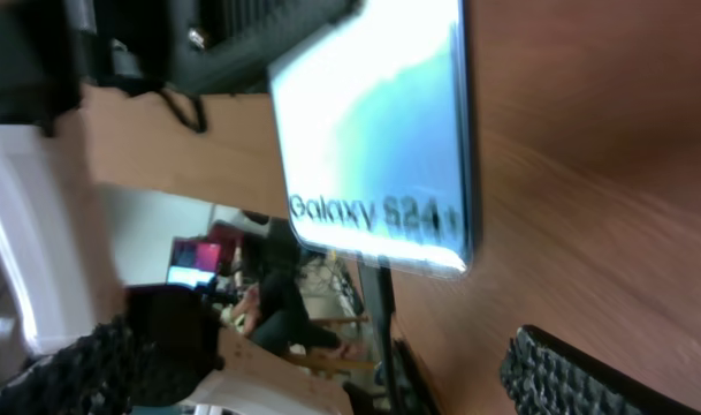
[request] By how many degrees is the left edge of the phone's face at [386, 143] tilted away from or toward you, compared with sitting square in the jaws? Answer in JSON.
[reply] {"direction": "away", "degrees": 43}
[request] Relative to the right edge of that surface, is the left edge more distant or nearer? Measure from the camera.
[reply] more distant
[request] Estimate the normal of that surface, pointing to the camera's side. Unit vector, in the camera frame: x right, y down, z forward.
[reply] [-0.66, 0.22, -0.72]
